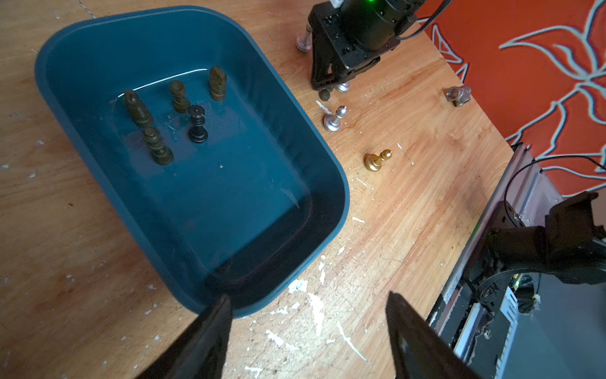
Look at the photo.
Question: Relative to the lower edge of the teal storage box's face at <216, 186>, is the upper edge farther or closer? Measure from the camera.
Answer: farther

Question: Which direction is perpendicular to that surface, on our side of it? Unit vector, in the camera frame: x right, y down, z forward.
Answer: [0.34, -0.26, -0.90]

